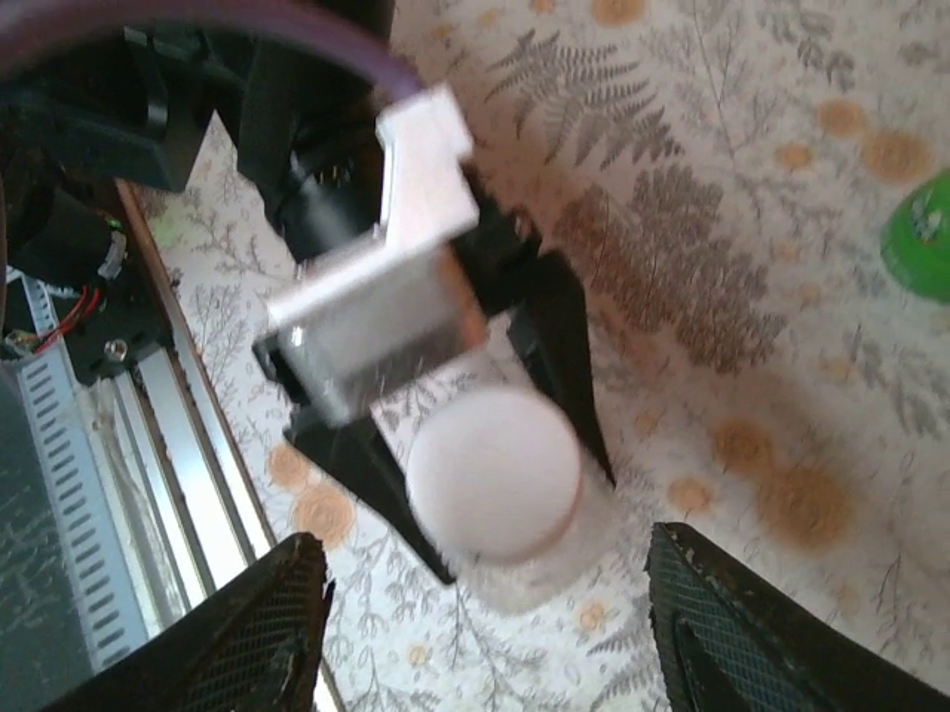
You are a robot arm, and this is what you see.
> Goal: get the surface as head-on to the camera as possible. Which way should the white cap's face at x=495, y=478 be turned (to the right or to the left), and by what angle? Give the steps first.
Normal (right, down, forward): x=-0.06, y=-0.32, z=-0.95
Result: Turn it to the right by 1 degree
